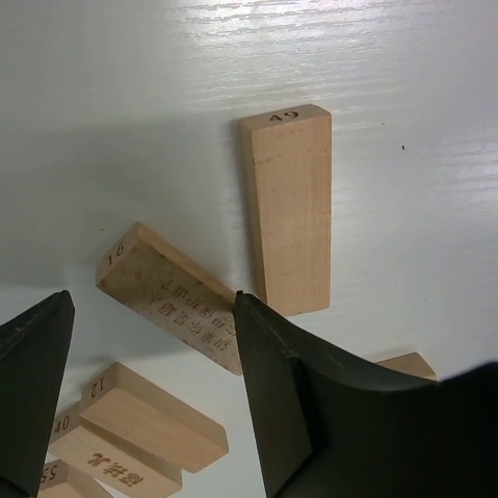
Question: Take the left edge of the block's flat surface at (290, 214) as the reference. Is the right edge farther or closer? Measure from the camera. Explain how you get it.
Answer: Normal (right, down, forward): (0.23, 0.50, -0.84)
Result: Farther.

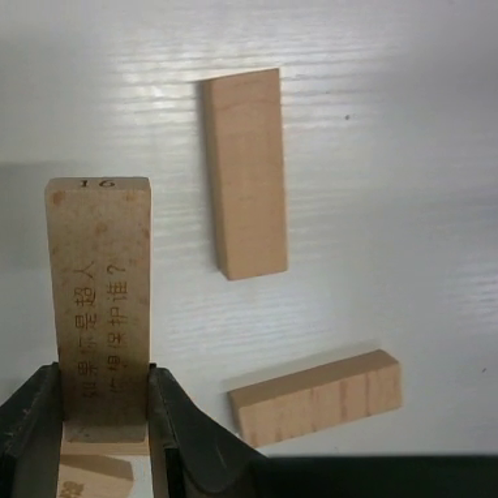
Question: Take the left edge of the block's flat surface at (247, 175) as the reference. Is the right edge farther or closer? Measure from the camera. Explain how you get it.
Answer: Normal (right, down, forward): (0.29, 0.25, -0.92)
Result: Farther.

